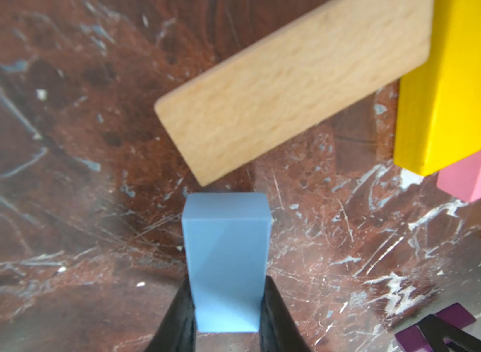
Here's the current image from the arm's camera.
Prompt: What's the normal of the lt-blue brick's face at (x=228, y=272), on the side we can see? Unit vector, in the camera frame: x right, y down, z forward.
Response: x=0.09, y=0.44, z=-0.89

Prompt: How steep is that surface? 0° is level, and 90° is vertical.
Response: 10 degrees

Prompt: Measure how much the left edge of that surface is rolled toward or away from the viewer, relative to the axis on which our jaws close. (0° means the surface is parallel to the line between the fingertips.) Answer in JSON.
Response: {"direction": "toward", "degrees": 2}

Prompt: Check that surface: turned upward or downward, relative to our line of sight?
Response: Down

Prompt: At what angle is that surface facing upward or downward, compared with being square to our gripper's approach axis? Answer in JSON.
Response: {"direction": "up", "degrees": 1}

